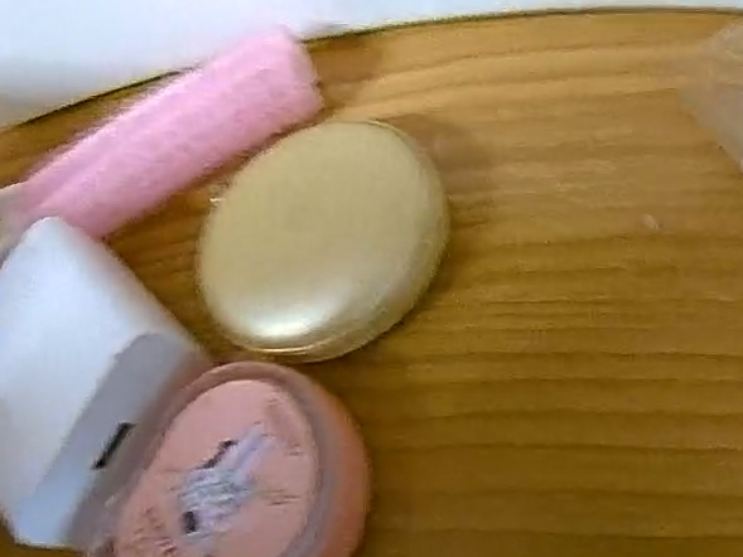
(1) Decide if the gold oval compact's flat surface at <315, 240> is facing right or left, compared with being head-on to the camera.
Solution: left
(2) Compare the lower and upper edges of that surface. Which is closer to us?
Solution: lower
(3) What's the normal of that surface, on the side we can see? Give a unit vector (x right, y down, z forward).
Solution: (-0.37, -0.40, -0.84)
